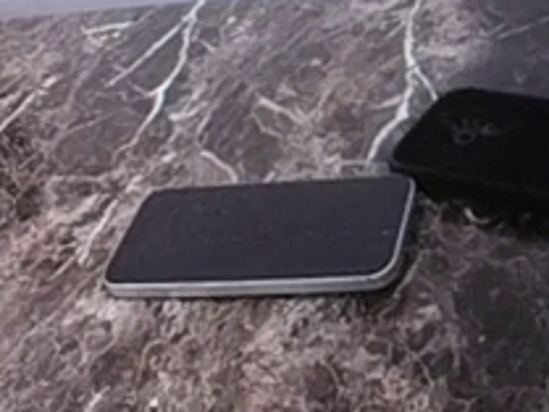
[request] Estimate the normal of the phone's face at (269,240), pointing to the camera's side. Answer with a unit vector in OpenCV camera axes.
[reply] (-0.28, -0.78, -0.56)
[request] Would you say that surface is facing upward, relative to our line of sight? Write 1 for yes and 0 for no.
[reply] 1
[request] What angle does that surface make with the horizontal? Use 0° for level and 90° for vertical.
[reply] 1°
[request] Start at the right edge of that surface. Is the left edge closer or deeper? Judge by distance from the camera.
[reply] deeper
